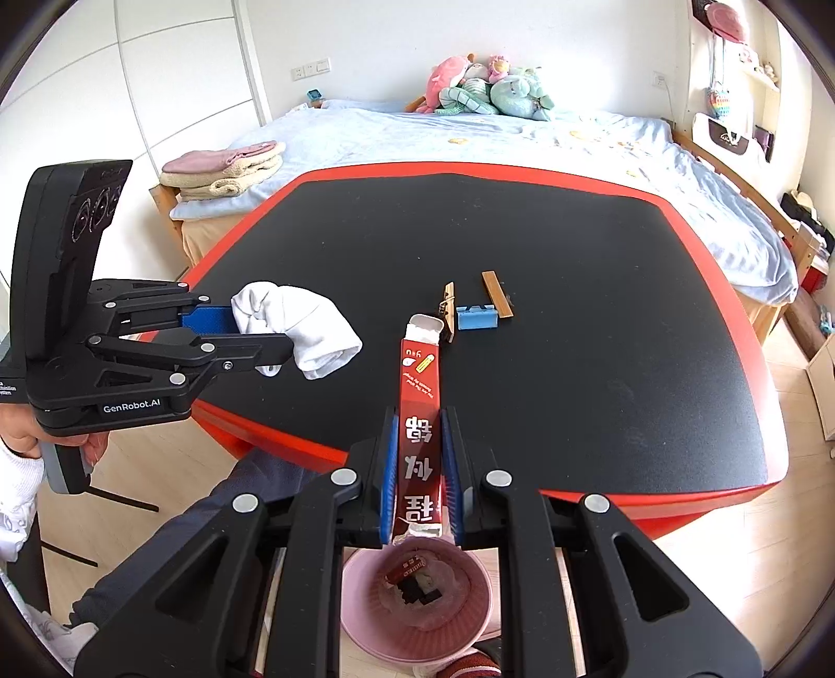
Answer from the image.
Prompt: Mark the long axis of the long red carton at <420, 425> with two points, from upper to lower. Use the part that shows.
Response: <420, 315> and <420, 535>

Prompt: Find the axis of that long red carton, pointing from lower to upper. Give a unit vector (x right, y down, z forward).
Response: (0.01, -0.74, 0.68)

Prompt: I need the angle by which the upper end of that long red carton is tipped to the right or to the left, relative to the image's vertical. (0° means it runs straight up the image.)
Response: 0°.

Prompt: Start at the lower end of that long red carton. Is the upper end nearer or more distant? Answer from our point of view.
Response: More distant.

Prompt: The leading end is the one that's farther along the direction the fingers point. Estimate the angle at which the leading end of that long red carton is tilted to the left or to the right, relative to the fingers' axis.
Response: 0°.

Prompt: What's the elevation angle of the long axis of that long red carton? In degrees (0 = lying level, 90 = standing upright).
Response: 1°.

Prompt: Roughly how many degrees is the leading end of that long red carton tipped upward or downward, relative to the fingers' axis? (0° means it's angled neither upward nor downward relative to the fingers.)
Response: Upward by 32°.

